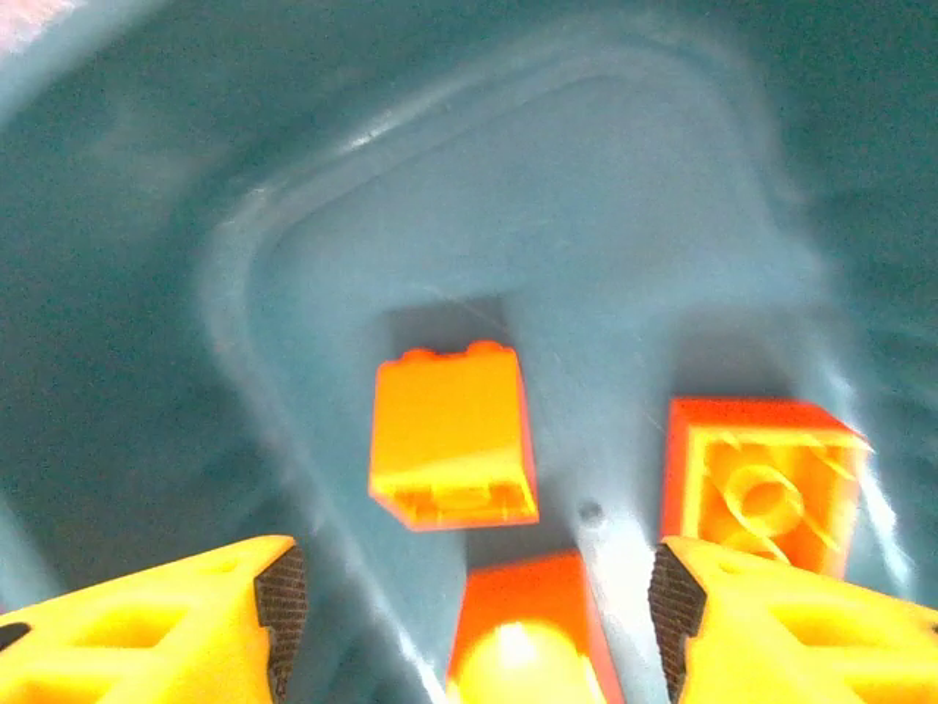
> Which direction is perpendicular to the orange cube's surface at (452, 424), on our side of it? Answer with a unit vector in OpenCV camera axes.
[-0.16, -0.51, -0.84]
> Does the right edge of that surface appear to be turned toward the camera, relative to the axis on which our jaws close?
Yes
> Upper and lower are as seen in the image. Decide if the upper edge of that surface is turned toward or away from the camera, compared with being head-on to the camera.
Away
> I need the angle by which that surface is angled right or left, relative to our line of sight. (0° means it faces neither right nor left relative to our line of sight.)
Left by 12°
